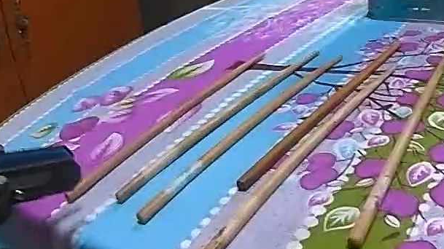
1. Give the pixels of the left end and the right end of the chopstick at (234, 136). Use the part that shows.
(138, 221) and (338, 56)
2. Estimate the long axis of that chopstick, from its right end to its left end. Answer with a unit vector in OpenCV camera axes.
x=-0.63, y=0.47, z=-0.61
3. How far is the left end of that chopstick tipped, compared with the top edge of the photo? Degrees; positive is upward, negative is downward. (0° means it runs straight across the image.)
-40
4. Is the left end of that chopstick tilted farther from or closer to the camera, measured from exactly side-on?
closer to the camera
